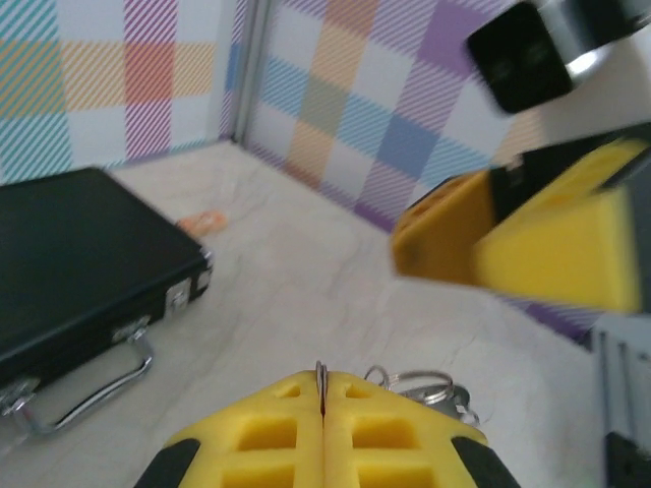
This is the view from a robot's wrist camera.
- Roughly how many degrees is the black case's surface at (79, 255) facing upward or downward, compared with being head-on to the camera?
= 49° up.
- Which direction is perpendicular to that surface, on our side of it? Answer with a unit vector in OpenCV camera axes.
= x=0.31, y=-0.77, z=-0.56
